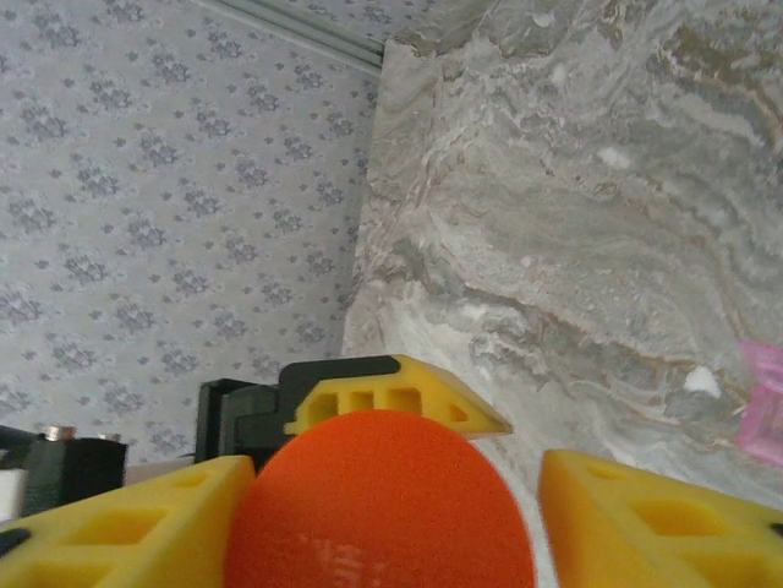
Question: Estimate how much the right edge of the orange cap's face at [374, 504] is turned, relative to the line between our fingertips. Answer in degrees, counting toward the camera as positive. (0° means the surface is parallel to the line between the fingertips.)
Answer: 7

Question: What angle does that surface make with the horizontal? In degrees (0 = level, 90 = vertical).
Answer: 51 degrees

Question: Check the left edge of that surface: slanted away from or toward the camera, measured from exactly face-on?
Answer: Away from the camera

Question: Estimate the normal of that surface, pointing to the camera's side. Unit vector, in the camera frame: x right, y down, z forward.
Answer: [-0.14, -0.46, -0.88]

